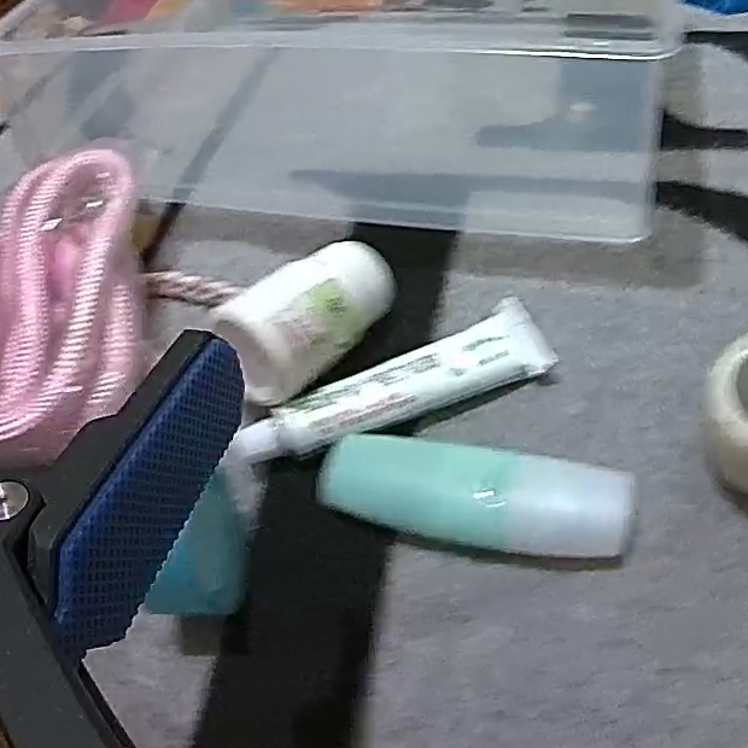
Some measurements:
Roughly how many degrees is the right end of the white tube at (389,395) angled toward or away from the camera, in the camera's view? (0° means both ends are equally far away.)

away by 6 degrees

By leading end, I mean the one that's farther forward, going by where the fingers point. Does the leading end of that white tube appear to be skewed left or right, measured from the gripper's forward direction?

right

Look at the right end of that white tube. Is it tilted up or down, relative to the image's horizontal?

up

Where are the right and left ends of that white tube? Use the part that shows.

(545,332) and (232,451)

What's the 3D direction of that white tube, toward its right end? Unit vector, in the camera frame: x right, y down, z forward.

x=0.93, y=-0.36, z=0.09

